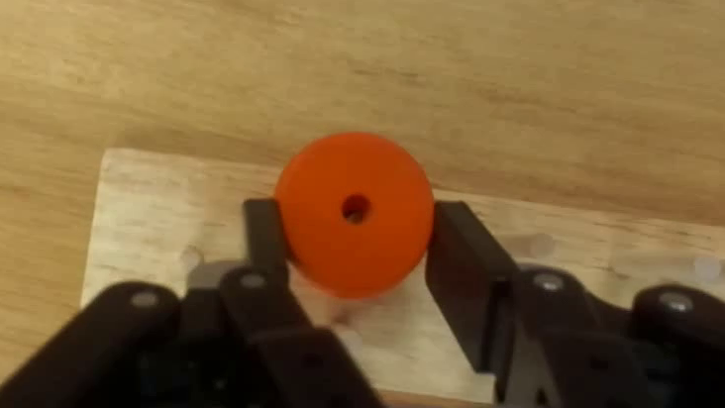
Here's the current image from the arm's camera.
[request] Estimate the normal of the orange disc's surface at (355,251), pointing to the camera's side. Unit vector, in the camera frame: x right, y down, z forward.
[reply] [0.14, -0.09, -0.99]
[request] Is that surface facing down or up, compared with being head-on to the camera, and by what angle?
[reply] 2° up
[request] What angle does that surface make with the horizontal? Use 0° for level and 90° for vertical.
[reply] 4°
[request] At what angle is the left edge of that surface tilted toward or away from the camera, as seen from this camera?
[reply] 7° toward
